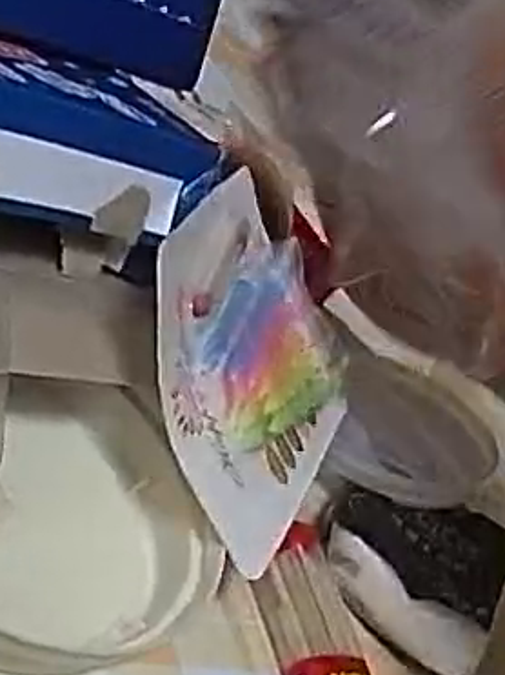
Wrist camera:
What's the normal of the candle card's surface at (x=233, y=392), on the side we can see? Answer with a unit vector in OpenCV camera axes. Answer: [0.81, -0.33, -0.47]
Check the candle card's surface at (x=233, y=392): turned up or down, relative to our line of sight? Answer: up
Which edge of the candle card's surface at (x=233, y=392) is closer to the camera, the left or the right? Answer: left
